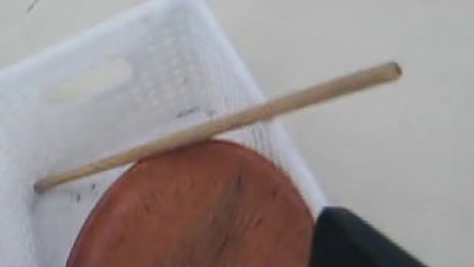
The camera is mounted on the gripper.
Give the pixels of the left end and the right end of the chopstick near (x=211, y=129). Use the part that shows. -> (x=35, y=188) and (x=400, y=67)
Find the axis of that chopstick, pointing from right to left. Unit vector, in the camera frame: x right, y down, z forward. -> x=-0.76, y=0.25, z=0.60
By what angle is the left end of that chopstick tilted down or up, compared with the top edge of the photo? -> 18 deg down
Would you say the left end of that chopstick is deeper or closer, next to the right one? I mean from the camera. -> deeper
